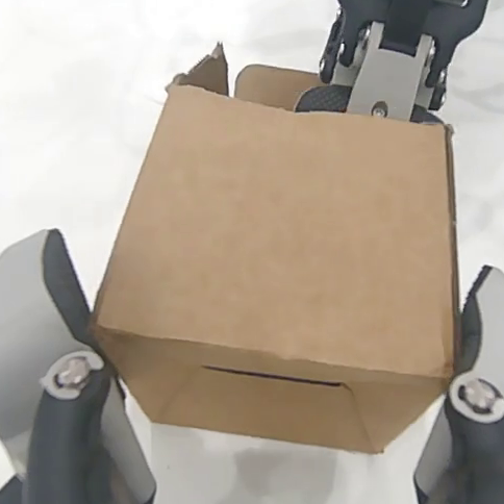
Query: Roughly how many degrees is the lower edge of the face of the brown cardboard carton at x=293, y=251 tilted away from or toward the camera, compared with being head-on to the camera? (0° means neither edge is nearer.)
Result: 29° toward.
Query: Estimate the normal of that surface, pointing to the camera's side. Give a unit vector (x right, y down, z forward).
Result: [0.01, -0.48, -0.88]
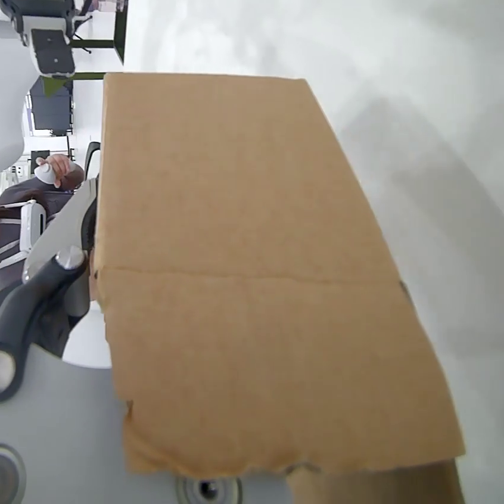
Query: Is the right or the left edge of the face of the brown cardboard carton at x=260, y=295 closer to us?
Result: Left.
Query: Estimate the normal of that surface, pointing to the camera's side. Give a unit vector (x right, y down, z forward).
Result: [0.40, -0.39, -0.83]
